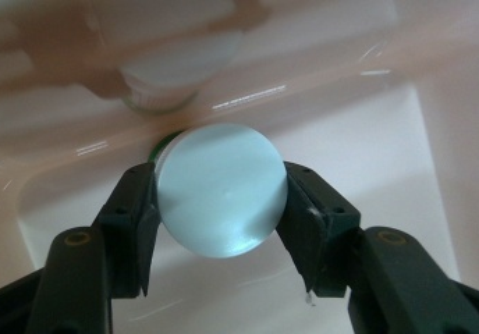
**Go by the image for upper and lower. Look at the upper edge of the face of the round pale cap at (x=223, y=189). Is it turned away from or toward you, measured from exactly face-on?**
Toward.

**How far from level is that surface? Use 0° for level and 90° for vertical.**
3°.

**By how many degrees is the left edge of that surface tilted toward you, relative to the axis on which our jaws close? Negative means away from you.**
5

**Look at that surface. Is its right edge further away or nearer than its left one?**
Further away.

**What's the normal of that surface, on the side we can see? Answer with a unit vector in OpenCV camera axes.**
(0.24, 0.09, -0.97)

